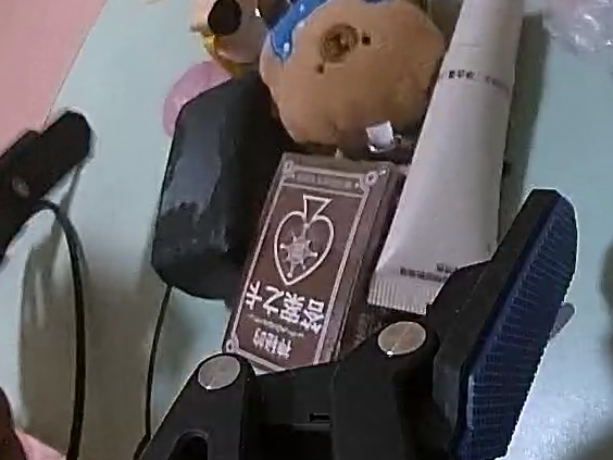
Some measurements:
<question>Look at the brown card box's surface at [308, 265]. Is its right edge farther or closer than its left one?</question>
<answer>Closer.</answer>
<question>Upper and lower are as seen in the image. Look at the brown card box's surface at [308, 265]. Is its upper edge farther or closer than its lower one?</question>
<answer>Farther.</answer>
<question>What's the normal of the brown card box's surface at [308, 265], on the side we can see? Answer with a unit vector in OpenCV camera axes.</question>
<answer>(-0.63, -0.37, -0.68)</answer>
